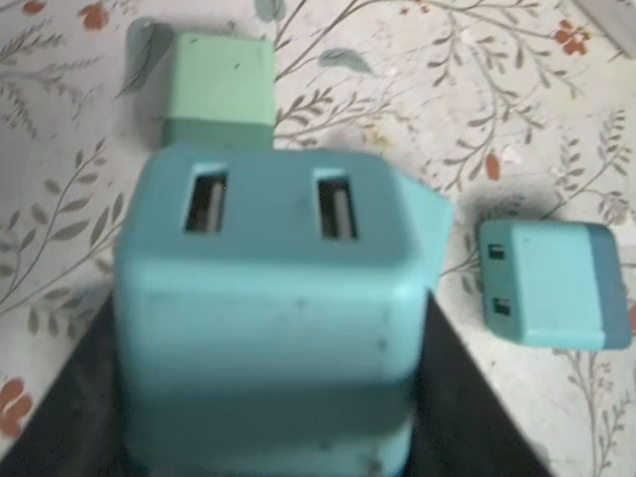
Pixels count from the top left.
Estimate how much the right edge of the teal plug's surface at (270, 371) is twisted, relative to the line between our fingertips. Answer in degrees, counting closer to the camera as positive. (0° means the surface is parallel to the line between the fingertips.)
2
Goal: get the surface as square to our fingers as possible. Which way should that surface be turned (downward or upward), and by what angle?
Turn it down by 14°.
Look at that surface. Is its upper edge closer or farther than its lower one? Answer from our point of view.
Closer.
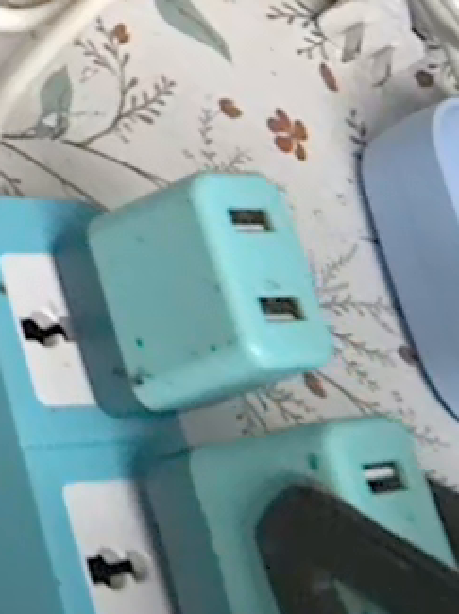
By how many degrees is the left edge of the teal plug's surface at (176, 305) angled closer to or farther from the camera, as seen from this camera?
Farther by 39°.
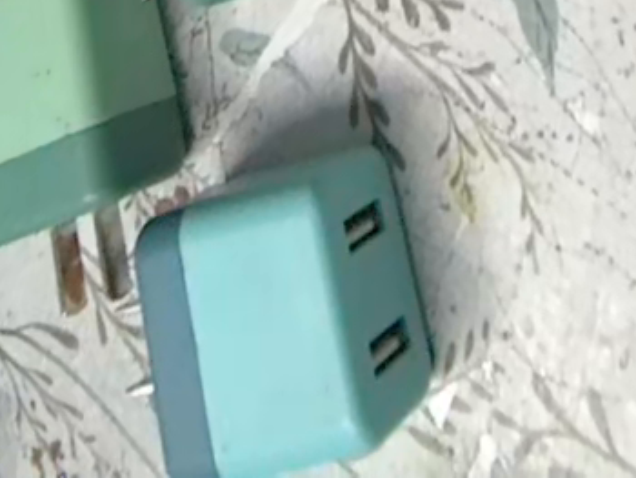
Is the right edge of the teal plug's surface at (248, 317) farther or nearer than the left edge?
Nearer.
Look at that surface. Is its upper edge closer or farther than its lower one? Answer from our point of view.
Closer.
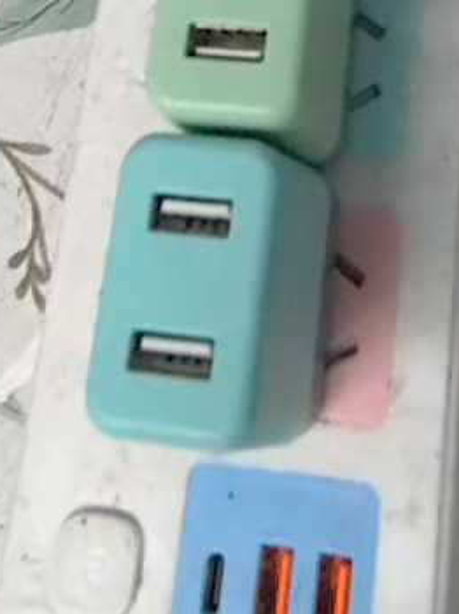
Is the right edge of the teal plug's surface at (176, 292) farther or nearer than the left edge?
Nearer.
